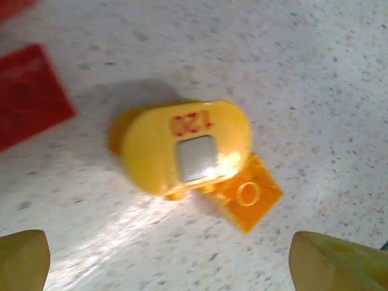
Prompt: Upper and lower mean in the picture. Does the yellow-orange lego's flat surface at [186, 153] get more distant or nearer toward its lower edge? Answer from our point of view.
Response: more distant

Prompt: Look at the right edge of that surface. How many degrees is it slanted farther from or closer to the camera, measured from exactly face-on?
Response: 24 deg farther

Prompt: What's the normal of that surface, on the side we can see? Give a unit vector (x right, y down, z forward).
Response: x=0.43, y=0.14, z=-0.89

